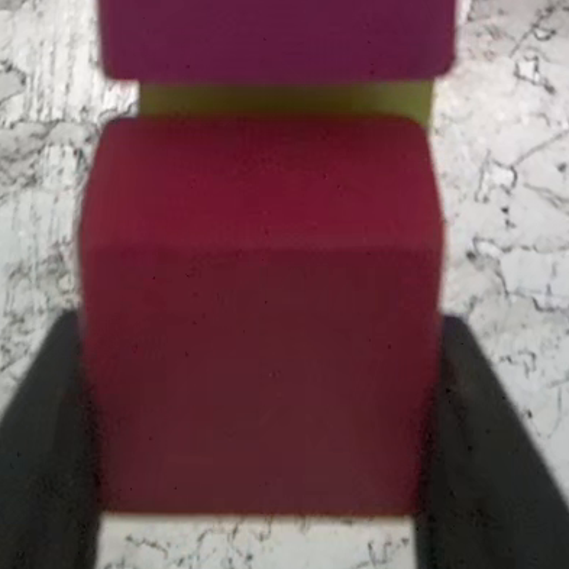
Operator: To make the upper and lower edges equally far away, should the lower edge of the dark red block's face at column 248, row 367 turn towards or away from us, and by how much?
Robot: turn it 47 degrees towards us
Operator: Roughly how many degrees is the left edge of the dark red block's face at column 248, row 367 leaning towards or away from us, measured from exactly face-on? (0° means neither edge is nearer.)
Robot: 4 degrees away
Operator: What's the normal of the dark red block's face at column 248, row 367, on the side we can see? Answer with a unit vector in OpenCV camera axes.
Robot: x=-0.02, y=0.68, z=-0.73
